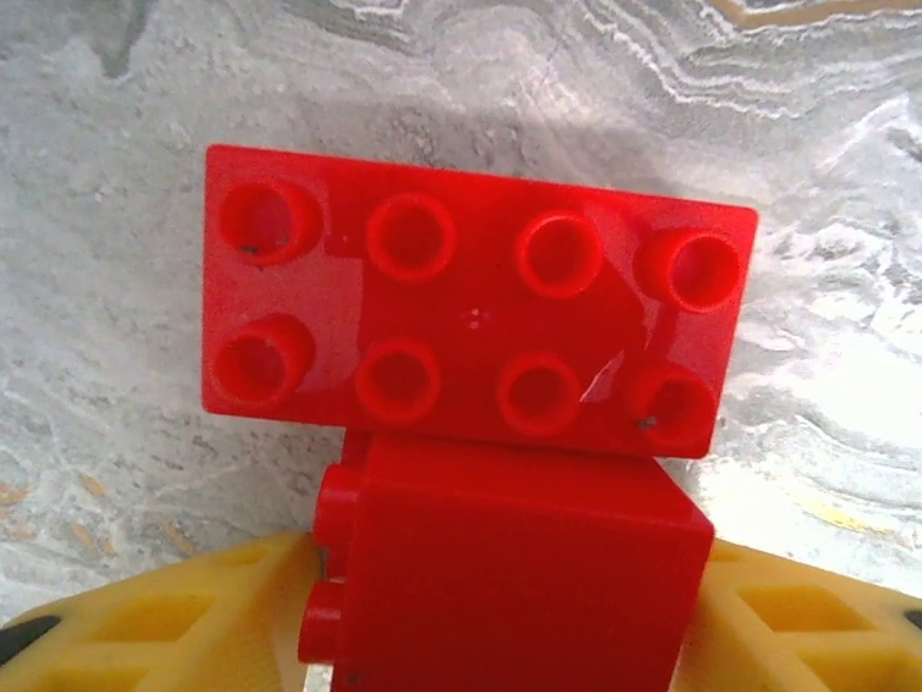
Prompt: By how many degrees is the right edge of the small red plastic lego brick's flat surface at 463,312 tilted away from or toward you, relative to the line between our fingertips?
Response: 4° away from me

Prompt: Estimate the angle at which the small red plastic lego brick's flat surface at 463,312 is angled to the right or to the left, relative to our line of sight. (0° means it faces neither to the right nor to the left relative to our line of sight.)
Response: 2° to the right

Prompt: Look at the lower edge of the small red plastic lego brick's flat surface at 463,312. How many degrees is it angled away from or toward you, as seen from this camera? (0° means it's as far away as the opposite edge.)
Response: 7° away from me

